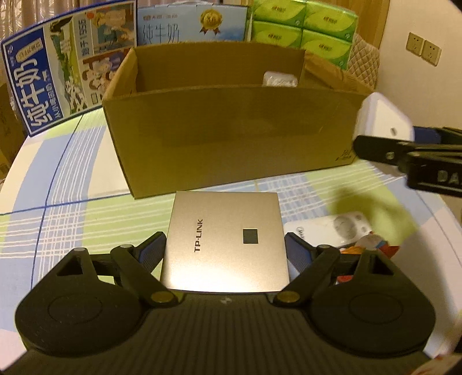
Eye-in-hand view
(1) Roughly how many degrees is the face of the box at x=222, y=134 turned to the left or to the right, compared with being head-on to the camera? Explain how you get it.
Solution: Normal (right, down, forward): x=0.27, y=0.76, z=-0.59
Result: 18 degrees right
